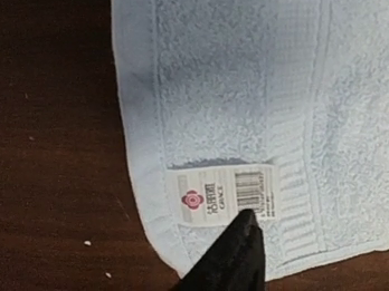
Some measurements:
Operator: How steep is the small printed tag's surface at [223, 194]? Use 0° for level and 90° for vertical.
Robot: 6 degrees
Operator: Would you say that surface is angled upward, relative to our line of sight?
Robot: no
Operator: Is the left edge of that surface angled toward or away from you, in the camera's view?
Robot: toward
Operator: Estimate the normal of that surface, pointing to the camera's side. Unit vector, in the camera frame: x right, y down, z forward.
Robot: (0.07, 0.39, -0.92)
